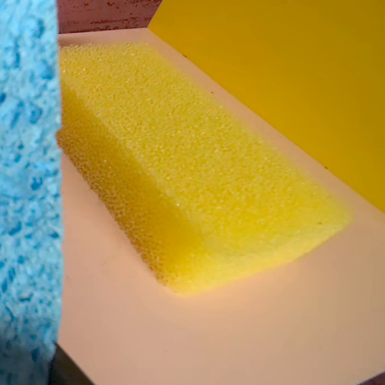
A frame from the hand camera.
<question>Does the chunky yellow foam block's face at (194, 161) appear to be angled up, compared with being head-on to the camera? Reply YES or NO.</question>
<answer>YES</answer>
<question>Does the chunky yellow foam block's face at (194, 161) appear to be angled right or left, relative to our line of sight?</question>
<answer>right</answer>
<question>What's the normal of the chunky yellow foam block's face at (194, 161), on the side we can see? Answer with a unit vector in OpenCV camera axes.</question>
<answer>[0.53, -0.63, -0.57]</answer>
